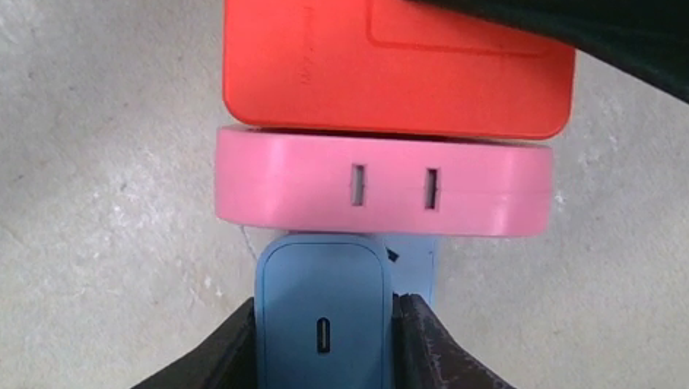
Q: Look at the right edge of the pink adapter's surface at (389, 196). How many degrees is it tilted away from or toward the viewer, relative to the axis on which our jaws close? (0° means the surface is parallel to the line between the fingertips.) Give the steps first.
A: Normal (right, down, forward): (0.01, 0.18, -0.98)
Line between the fingertips: (1.00, 0.01, -0.03)
Result: away by 2 degrees
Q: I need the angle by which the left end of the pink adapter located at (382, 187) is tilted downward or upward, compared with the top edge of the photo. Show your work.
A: Ends: left (214, 181); right (552, 192)
Result: up by 2 degrees
